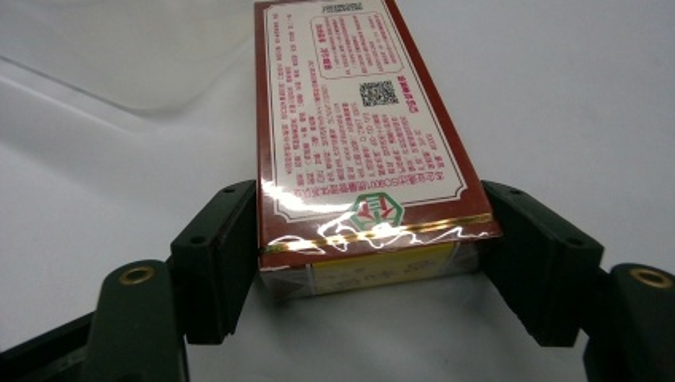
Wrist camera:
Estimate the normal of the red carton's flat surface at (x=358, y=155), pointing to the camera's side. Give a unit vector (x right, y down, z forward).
(-0.03, -0.54, -0.84)

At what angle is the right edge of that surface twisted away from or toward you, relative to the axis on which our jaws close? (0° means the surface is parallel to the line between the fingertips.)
2 deg toward

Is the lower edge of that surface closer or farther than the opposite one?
closer

